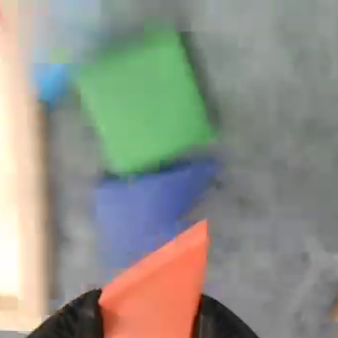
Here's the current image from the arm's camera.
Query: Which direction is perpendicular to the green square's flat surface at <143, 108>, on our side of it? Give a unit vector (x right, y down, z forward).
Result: (0.00, 0.20, -0.98)
